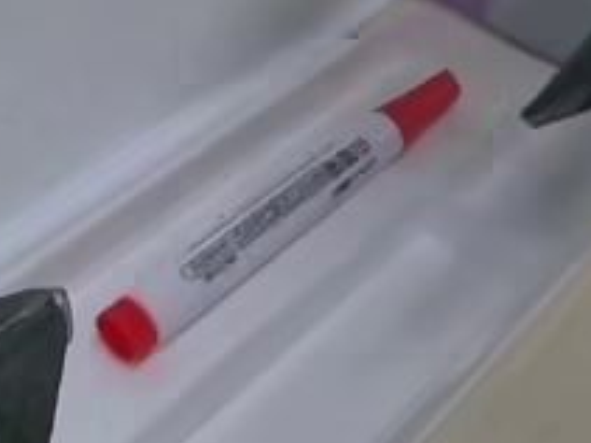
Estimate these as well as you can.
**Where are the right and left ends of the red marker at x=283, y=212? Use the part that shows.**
x=456, y=80 and x=107, y=346

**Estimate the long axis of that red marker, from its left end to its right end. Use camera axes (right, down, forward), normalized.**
[0.67, -0.53, 0.52]

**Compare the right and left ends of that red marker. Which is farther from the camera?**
The right end.

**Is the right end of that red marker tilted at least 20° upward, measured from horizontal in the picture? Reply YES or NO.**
YES

